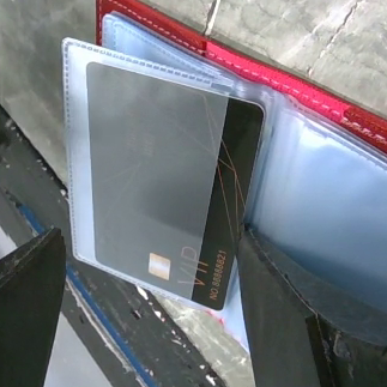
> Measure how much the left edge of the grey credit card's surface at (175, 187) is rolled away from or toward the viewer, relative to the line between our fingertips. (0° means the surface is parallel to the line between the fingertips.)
Away by 27°
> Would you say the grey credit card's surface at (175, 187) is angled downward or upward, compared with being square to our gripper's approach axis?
Up
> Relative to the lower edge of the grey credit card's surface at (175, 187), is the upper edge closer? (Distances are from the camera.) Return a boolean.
True
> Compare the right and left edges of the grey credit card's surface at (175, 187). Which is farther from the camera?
Left
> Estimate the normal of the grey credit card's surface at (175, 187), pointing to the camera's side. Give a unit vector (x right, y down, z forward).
(-0.43, 0.53, -0.73)
